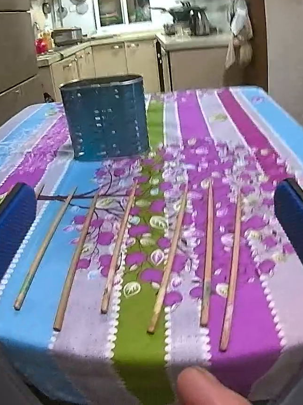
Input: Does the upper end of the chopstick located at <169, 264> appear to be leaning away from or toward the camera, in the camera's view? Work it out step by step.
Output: Ends: upper <185, 193>; lower <150, 334>
Axis, lower to upper (right, down, forward): x=0.22, y=-0.61, z=0.76
Result: Away from the camera.
